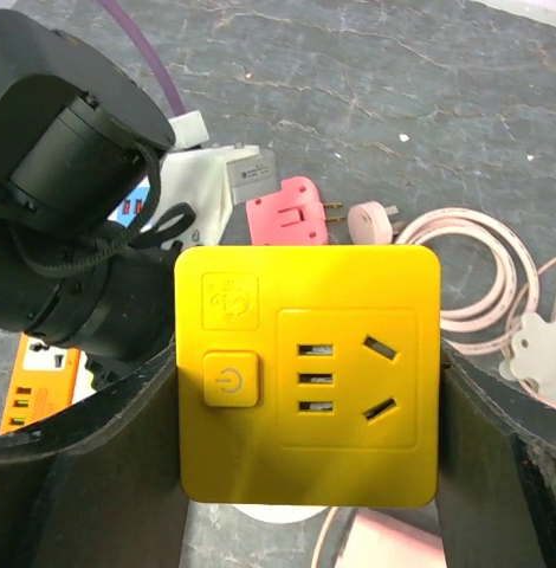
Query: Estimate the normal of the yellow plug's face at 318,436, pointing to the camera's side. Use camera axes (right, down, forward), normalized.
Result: (-0.14, 0.06, -0.99)
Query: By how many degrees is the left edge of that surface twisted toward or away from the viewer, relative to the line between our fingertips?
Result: Away by 3°
